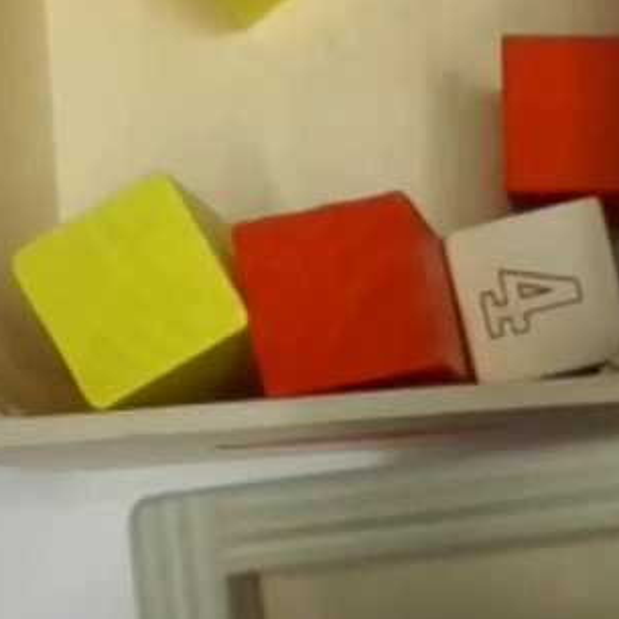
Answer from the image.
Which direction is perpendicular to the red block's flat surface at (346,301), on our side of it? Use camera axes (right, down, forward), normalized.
x=-0.25, y=-0.13, z=-0.96
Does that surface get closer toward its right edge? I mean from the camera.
yes
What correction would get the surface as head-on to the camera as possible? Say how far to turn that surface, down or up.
turn it 8 degrees down
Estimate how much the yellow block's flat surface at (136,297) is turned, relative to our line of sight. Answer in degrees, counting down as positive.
-8
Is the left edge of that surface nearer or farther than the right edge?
farther
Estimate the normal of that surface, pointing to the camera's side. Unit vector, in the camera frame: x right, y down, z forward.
x=-0.26, y=-0.13, z=-0.96
